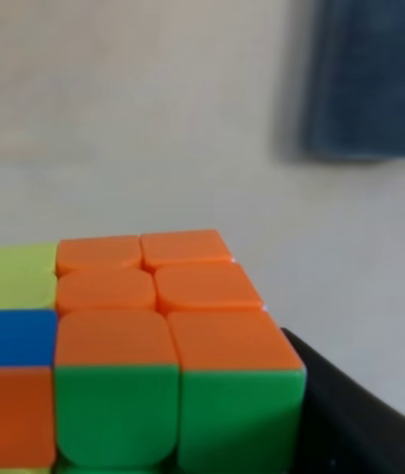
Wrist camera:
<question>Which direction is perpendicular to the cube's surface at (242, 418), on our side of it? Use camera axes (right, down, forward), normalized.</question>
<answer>x=0.16, y=0.34, z=-0.93</answer>
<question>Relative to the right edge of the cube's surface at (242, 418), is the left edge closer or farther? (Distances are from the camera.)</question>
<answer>Closer</answer>
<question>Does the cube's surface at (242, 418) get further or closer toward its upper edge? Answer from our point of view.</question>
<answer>Closer</answer>
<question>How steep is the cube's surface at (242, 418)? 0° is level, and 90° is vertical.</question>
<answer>14 degrees</answer>
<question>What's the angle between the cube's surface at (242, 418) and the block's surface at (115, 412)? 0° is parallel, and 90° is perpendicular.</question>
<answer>1 degree</answer>
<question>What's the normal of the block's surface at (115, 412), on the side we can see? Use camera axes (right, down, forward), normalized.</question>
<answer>x=0.16, y=0.33, z=-0.93</answer>
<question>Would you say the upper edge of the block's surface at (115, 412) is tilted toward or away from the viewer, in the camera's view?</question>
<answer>Toward</answer>
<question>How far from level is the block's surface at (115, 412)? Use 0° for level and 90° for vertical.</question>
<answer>13 degrees</answer>
